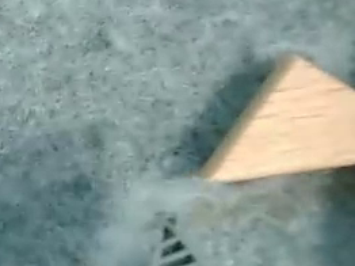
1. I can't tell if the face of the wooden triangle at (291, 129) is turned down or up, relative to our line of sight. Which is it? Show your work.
Normal (right, down, forward): (0.17, -0.13, -0.98)
Result: Up
